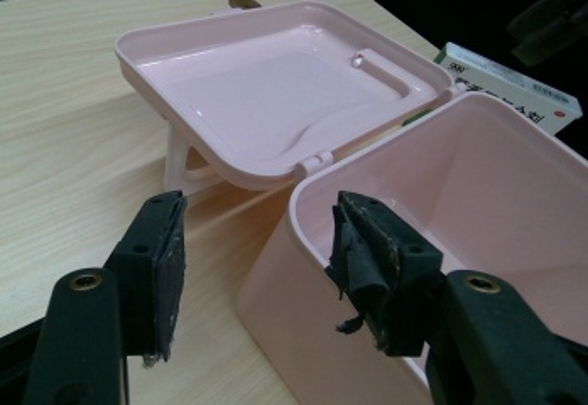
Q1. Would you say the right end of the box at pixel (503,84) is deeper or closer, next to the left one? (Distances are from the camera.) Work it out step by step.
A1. Ends: right (577,119); left (439,53)
Axis, left to right (right, down, forward): [0.88, 0.46, 0.11]
Result: Deeper

